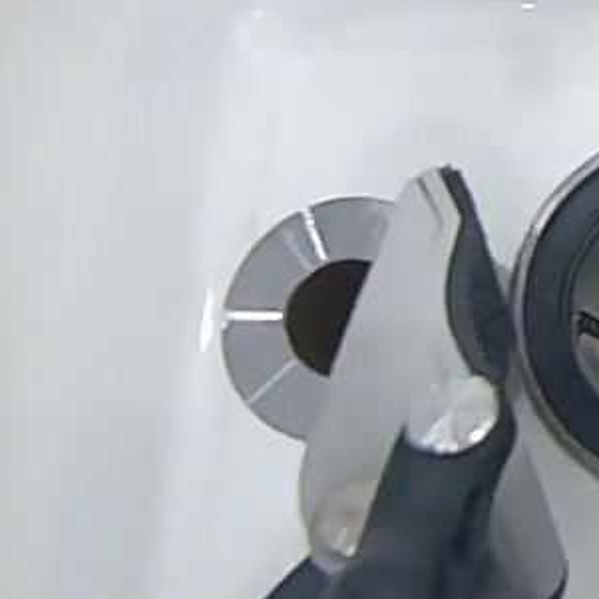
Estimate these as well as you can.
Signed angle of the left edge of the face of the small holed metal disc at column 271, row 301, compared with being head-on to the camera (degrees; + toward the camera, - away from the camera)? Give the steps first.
Normal (right, down, forward): x=-0.42, y=-0.14, z=-0.89
Result: -27
